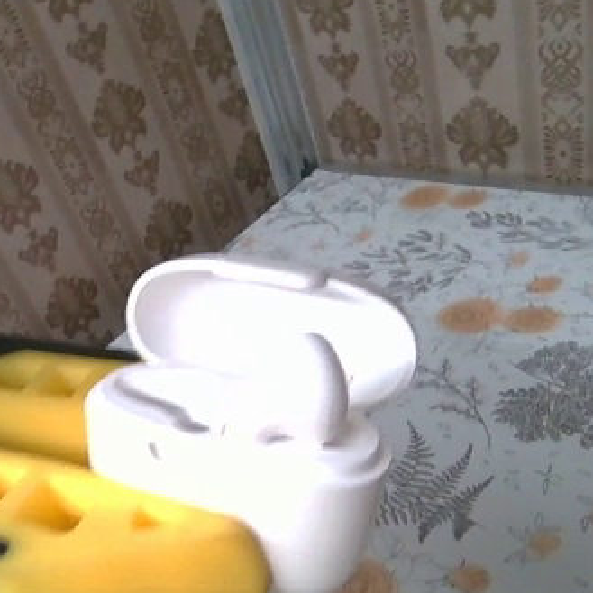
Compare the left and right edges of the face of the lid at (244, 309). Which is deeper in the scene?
left
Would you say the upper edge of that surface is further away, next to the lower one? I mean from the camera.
no
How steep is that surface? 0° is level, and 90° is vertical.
70 degrees
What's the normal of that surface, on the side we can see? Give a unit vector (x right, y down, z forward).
x=-0.26, y=0.31, z=-0.91
